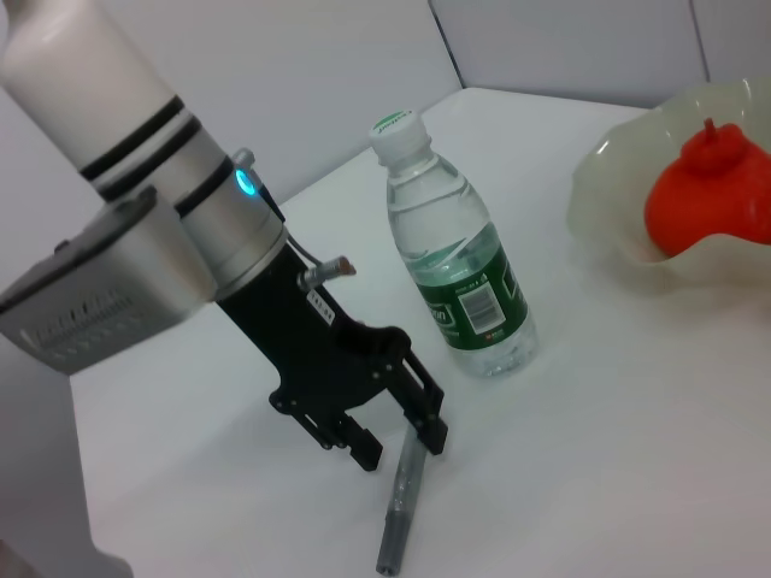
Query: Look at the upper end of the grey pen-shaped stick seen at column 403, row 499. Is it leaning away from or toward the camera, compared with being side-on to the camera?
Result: Away.
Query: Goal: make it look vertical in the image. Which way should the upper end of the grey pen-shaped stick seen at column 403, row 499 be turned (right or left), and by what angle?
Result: Turn it left by 12°.
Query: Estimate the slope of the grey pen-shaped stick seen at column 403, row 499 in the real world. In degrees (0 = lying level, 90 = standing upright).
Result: 0°.
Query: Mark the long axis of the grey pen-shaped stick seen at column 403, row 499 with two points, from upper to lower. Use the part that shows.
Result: column 419, row 427 and column 386, row 576
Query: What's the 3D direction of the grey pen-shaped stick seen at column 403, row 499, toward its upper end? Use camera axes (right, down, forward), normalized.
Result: x=0.20, y=-0.59, z=0.78
